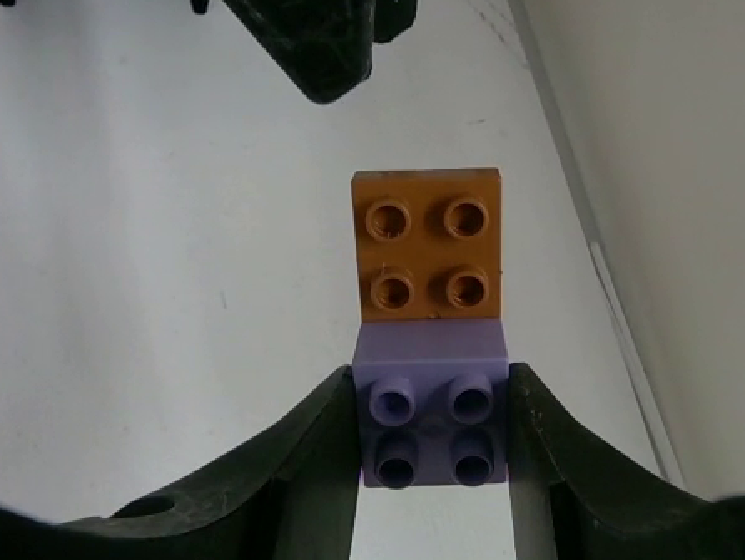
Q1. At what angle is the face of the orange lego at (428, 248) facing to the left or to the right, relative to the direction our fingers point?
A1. 0°

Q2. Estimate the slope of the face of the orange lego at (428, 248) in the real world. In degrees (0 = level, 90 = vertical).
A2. 44°

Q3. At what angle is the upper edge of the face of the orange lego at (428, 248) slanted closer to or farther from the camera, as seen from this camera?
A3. closer by 13°

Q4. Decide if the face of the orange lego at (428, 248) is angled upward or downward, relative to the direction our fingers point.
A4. up

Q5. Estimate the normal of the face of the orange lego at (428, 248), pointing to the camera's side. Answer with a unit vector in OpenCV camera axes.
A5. [-0.13, 0.27, -0.95]

